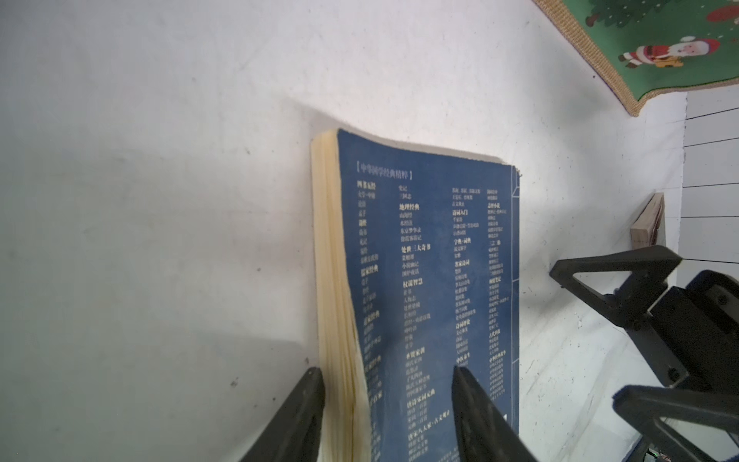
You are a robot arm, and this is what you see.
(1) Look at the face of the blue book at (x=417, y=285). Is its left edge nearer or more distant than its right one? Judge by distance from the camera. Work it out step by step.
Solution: Normal (right, down, forward): (0.57, 0.03, -0.82)
Result: Nearer.
